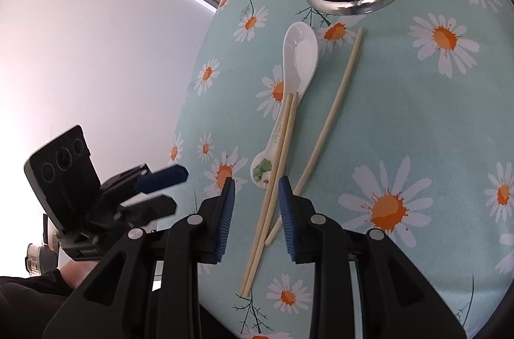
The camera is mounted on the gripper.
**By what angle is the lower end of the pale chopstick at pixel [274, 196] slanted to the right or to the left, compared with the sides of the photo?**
14° to the left

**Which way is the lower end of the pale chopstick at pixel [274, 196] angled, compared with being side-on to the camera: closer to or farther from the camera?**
farther from the camera

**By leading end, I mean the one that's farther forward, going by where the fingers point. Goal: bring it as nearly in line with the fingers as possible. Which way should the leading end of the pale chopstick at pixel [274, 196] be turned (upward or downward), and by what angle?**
turn it 71° downward

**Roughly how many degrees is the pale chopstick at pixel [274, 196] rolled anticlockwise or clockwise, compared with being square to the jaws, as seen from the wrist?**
13° clockwise

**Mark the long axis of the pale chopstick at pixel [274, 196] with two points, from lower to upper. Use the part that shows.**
[245, 297] and [296, 92]

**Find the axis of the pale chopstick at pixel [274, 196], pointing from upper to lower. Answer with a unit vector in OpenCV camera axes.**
(-0.22, 0.97, 0.10)

